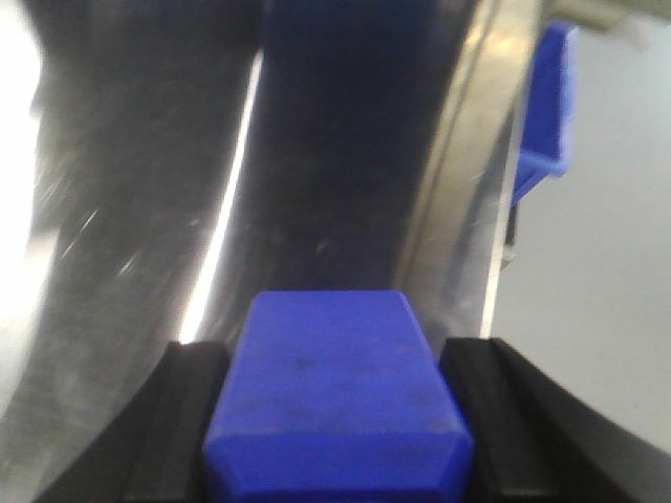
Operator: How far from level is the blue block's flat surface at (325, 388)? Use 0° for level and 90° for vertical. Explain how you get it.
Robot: Normal (right, down, forward): x=-0.01, y=-0.95, z=-0.32
Up: x=0.05, y=-0.46, z=-0.89
Result: 44 degrees
